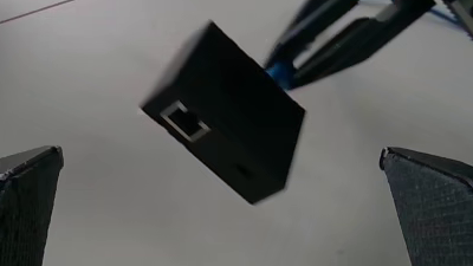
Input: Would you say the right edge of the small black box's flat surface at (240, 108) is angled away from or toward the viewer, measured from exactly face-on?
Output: away
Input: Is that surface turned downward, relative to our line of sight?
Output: no
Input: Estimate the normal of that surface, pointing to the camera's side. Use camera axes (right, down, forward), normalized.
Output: [0.68, -0.33, -0.65]
